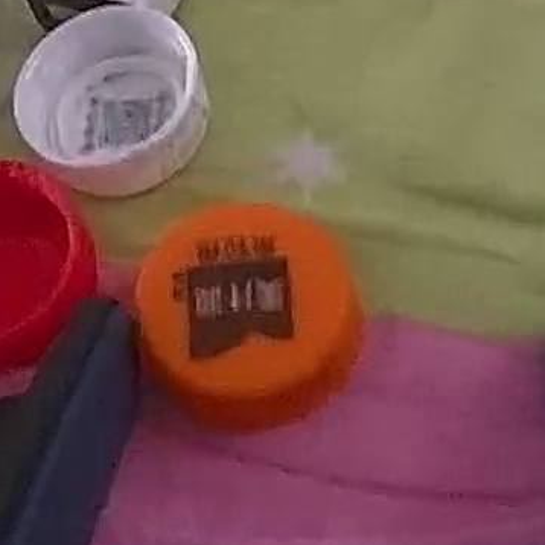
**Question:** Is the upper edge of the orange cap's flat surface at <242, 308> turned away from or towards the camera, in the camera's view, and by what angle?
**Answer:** Away by 23°

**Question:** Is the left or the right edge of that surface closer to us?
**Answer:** Right

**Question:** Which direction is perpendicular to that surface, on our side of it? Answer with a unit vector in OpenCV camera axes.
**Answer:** (-0.11, -0.43, -0.90)

